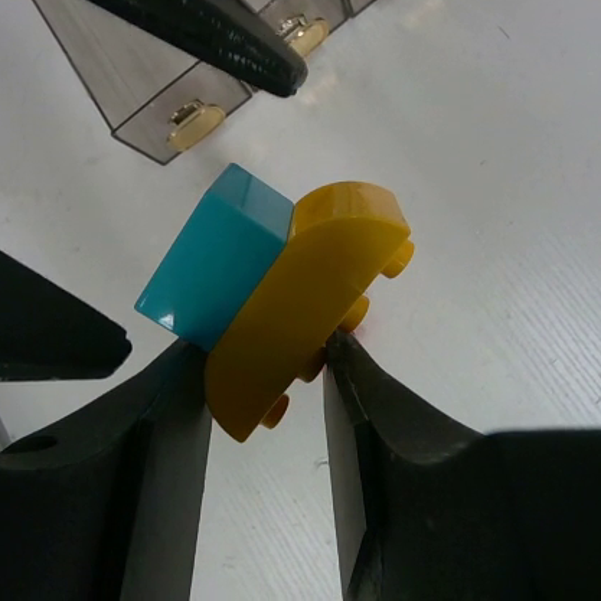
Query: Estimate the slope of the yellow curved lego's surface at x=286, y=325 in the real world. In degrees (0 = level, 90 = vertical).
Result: 32 degrees.
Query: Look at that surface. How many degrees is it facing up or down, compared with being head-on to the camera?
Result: Down by 29 degrees.
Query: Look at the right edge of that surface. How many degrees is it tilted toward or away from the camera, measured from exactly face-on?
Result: Toward by 1 degree.
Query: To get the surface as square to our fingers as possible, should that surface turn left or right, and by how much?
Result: Turn it right by 1 degree.
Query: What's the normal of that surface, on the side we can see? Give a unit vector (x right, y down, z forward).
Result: [0.00, 0.44, -0.90]
